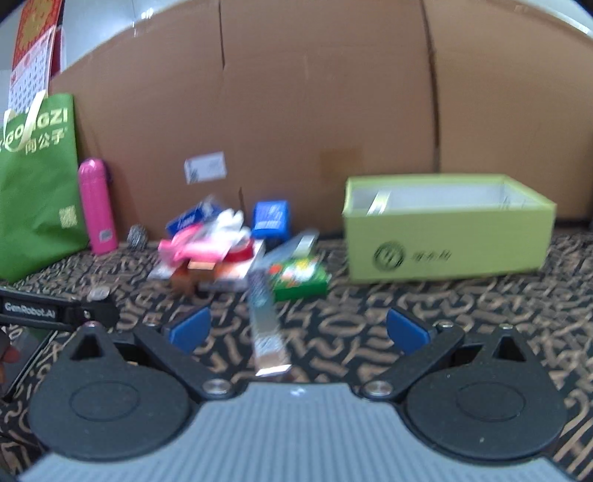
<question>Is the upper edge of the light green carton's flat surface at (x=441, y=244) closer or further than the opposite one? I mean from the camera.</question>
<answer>closer</answer>
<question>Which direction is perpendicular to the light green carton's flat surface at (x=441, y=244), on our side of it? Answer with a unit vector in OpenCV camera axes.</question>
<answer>[-0.20, 0.45, -0.87]</answer>
